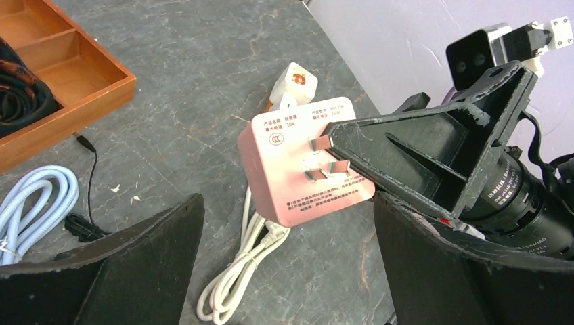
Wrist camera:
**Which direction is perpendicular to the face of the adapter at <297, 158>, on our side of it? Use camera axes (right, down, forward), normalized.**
(0.25, -0.13, -0.96)

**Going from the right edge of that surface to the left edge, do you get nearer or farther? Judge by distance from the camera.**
Nearer.

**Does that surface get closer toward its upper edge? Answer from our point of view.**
No.

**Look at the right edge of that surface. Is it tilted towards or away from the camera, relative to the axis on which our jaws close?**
Away.

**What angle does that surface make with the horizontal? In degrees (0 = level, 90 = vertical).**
26°.

